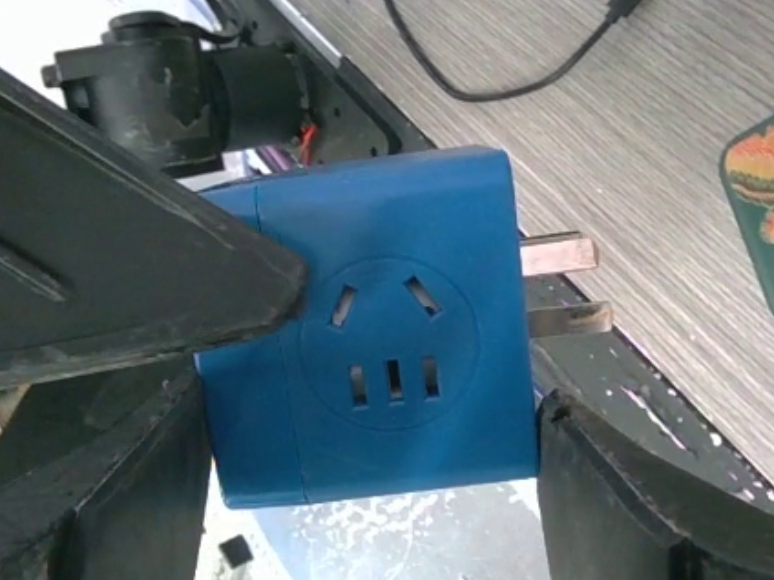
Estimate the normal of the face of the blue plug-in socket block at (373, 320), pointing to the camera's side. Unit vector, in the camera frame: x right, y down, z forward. (-0.04, 0.20, -0.98)
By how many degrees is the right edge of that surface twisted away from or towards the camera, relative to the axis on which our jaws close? towards the camera by 2 degrees
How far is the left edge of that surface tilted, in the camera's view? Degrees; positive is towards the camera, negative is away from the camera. -3
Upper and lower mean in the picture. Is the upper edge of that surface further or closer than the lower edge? closer
